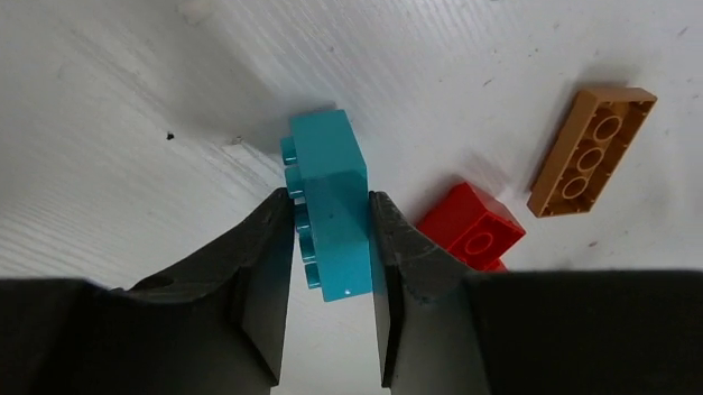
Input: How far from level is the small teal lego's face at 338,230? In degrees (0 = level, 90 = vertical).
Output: 6 degrees
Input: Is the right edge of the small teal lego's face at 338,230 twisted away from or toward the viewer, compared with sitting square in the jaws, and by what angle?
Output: away from the viewer by 11 degrees
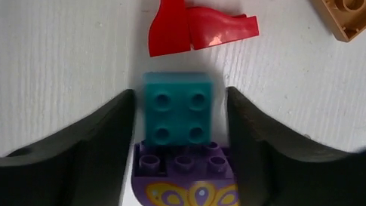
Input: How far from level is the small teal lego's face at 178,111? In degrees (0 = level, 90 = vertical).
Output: 2 degrees
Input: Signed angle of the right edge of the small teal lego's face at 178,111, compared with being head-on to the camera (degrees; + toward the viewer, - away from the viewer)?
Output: -5
